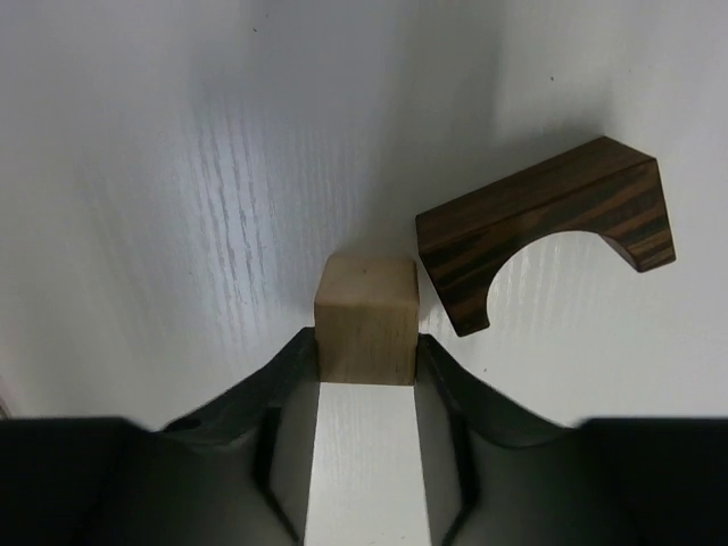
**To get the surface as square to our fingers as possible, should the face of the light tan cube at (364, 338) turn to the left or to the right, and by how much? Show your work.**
Normal (right, down, forward): [-0.06, 0.40, -0.91]
Fingers: [0.00, -0.75, 0.67]
Result: Turn it right by 4°.

